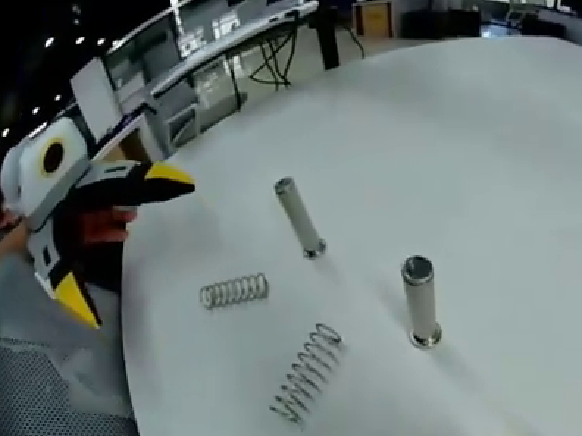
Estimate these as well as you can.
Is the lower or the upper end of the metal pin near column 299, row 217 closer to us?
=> upper
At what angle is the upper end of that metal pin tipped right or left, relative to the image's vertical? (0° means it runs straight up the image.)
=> 26 deg left
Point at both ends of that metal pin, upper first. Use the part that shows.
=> column 281, row 179 and column 318, row 256
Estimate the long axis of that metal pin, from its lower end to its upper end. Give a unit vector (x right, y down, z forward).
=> [-0.38, -0.70, -0.61]
